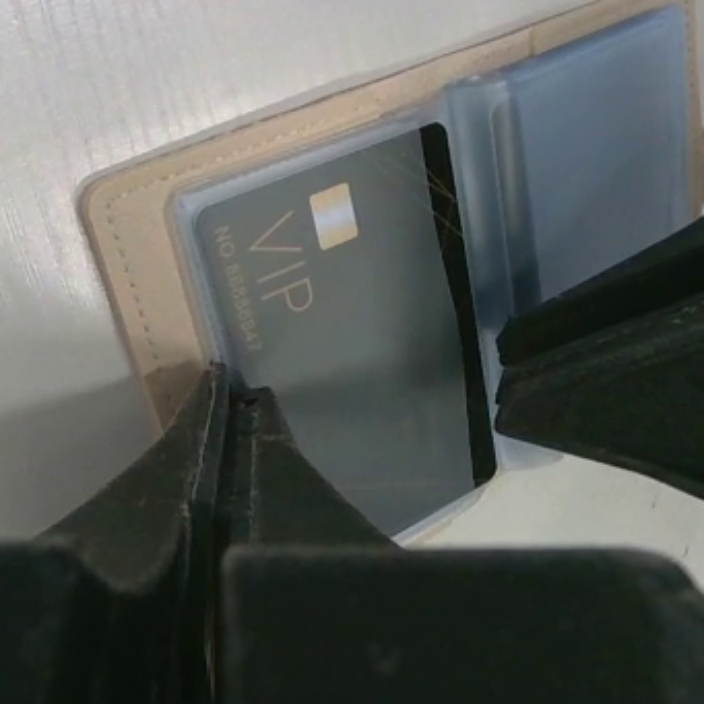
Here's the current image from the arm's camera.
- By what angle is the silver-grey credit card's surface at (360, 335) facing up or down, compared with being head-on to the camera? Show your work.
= Normal (right, down, forward): (0.54, 0.29, -0.79)
Result: 19 degrees down
